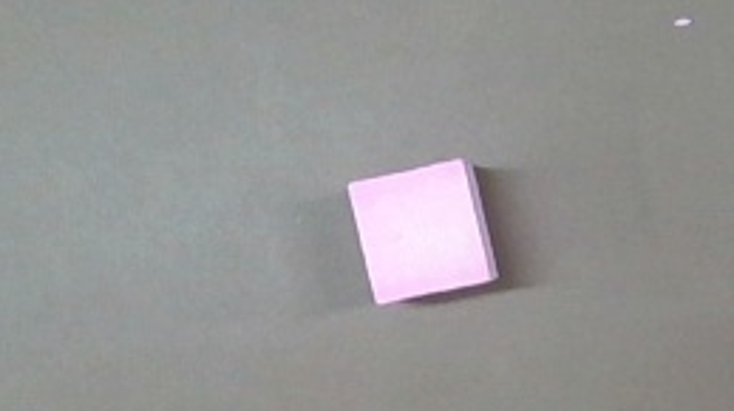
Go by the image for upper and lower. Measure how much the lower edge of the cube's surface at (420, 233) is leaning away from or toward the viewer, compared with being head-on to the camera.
Toward by 1°
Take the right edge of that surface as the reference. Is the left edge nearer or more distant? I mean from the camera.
More distant
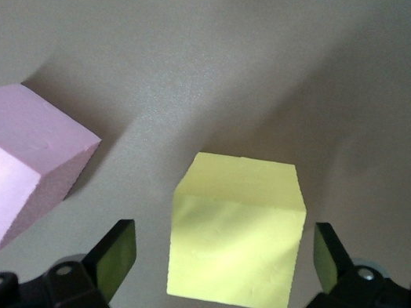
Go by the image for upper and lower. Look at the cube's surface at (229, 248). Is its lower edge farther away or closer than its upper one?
Farther away
